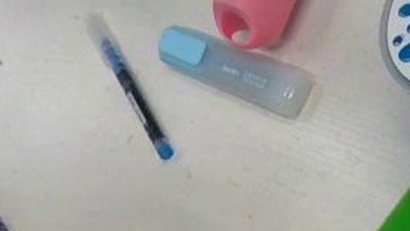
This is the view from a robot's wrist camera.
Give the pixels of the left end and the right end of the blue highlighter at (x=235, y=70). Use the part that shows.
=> (x=160, y=39) and (x=307, y=100)
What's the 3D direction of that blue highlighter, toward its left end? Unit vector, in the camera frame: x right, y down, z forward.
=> [-0.71, -0.31, 0.63]
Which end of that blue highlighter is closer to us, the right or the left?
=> right
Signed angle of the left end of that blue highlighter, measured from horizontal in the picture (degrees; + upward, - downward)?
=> 23
